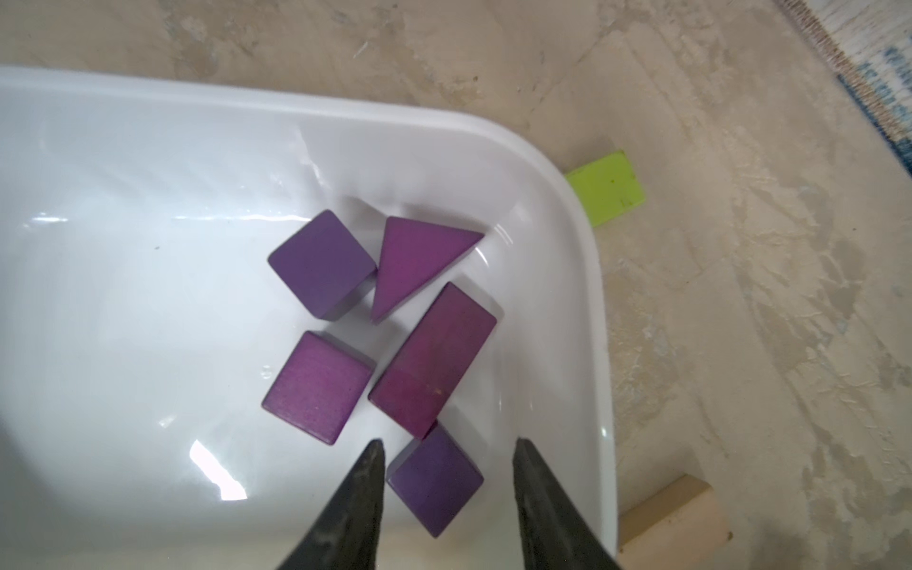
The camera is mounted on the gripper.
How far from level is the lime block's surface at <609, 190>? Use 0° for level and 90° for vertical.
3°

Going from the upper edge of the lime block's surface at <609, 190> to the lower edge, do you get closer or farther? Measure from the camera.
closer

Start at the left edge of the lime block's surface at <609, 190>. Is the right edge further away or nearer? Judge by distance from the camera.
further away

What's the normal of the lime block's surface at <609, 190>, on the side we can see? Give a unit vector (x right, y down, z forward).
x=0.12, y=-0.13, z=-0.98

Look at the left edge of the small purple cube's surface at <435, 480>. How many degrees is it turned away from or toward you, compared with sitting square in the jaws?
toward me by 5°

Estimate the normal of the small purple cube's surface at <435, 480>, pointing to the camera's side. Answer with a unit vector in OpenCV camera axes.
x=0.10, y=-0.16, z=-0.98

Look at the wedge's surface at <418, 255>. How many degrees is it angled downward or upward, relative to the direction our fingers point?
upward by 36°

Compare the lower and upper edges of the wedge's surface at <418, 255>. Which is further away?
the upper edge

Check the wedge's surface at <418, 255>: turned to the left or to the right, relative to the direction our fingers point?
to the right

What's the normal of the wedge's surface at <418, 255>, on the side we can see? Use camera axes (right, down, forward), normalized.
x=0.14, y=-0.16, z=-0.98

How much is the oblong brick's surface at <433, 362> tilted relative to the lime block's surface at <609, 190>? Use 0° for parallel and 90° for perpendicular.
2°

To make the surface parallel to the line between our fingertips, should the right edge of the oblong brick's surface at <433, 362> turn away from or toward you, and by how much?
turn it toward me by 8°

